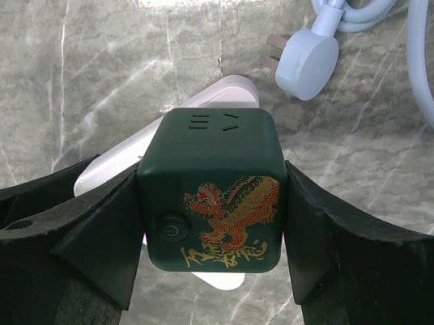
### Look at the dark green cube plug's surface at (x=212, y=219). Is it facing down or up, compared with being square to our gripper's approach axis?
Up

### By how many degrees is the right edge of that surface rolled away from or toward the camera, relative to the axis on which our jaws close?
Toward by 2 degrees

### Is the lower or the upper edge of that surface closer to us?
Upper

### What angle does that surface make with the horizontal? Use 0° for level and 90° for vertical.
16 degrees

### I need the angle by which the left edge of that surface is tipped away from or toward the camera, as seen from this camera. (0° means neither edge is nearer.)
Away by 5 degrees

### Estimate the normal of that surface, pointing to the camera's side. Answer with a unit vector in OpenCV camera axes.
[-0.06, 0.53, -0.85]

